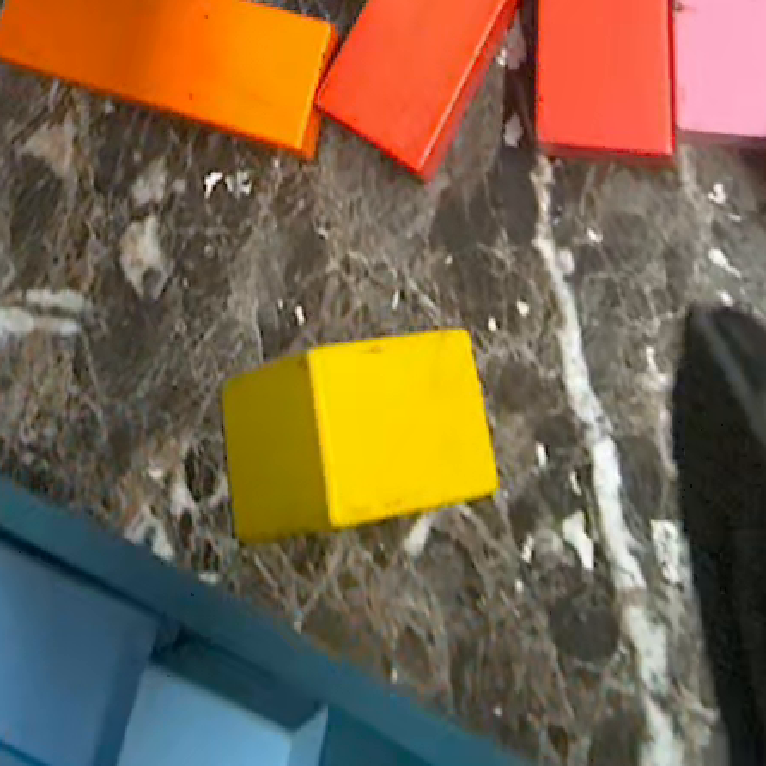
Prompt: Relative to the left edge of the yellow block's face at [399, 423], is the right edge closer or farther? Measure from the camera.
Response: Farther

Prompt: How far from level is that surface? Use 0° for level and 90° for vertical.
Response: 44 degrees

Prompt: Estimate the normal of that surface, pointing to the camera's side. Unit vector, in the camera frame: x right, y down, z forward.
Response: x=0.53, y=-0.14, z=-0.84

